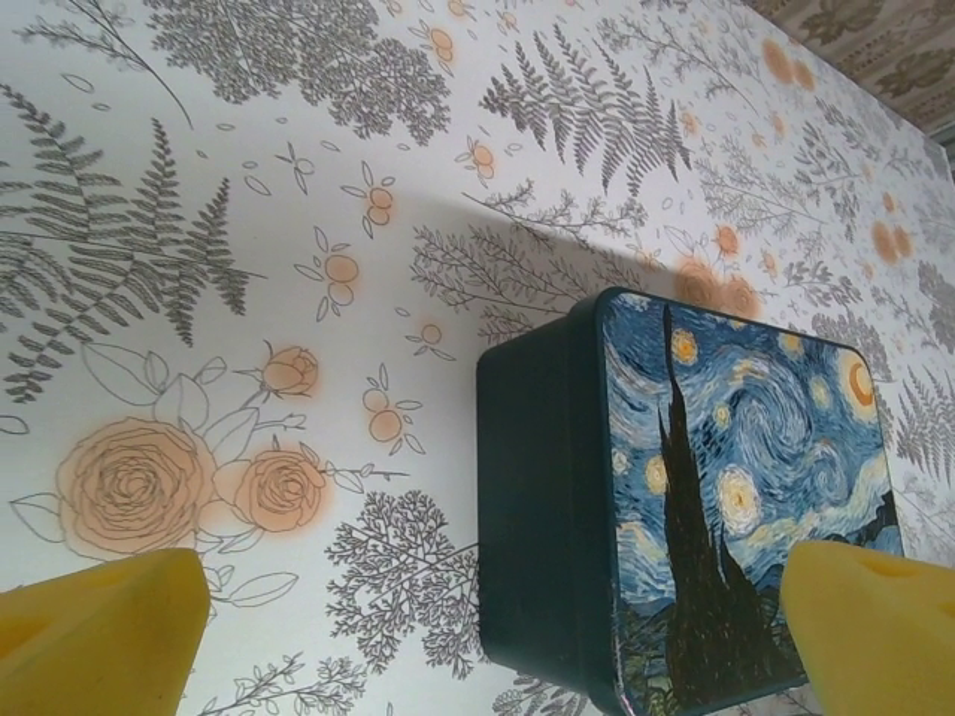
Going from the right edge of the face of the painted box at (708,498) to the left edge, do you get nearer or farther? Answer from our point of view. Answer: Nearer.
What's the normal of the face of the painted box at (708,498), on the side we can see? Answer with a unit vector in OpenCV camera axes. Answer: x=0.52, y=-0.22, z=-0.82
